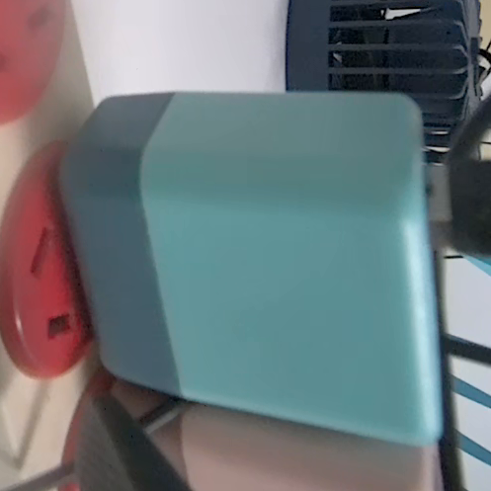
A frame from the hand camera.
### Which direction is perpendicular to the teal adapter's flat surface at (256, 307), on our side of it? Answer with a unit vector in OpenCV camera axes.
(-0.15, 0.60, -0.79)

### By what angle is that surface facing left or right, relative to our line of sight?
Left by 12 degrees

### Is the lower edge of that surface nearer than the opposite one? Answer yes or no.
No

